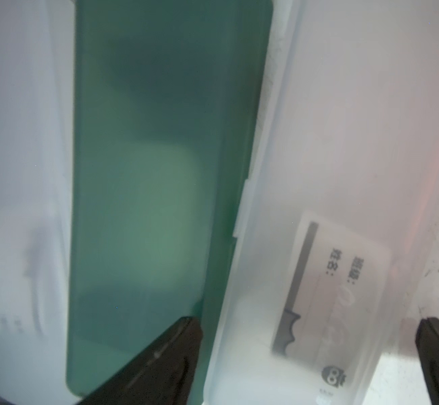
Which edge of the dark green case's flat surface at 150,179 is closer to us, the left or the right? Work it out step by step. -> Normal (right, down, forward): [-0.52, 0.12, -0.85]
Result: Right
